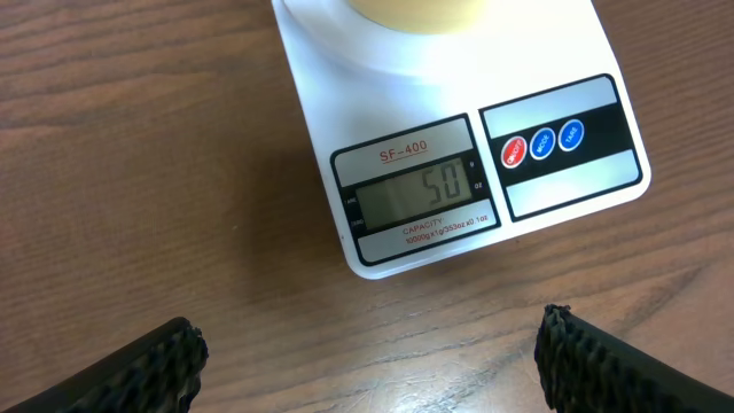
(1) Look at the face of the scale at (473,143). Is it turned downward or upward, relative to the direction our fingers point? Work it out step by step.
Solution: Normal (right, down, forward): (0.02, -0.05, -1.00)
Fingers: (0.01, -0.44, 0.90)
Result: up
